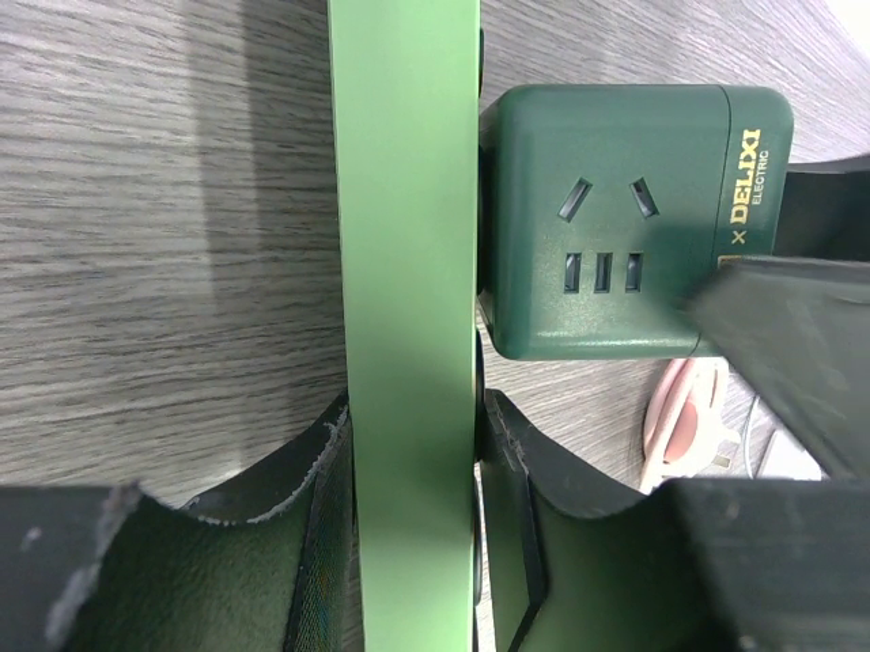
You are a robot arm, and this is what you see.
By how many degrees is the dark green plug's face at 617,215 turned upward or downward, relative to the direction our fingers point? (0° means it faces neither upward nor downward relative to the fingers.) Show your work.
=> Normal (right, down, forward): [-0.05, 0.27, -0.96]
Fingers: [-0.01, -0.77, 0.64]
Result: 35° up
